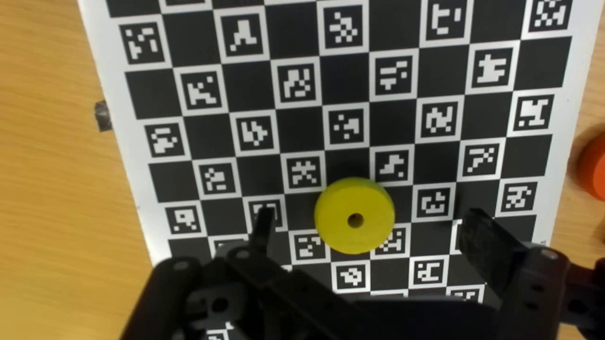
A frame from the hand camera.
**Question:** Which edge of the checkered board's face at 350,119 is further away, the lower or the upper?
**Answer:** Lower.

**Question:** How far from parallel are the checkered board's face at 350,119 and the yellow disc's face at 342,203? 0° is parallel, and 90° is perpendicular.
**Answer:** 1 degree.

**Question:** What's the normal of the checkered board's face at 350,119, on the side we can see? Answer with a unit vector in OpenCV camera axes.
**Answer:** [0.00, 0.36, -0.93]

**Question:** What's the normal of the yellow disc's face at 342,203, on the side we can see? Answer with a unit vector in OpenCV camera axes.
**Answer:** [-0.02, 0.35, -0.94]

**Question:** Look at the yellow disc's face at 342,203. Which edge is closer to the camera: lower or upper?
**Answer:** Upper.

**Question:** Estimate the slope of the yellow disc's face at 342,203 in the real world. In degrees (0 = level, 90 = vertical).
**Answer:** 1 degree.

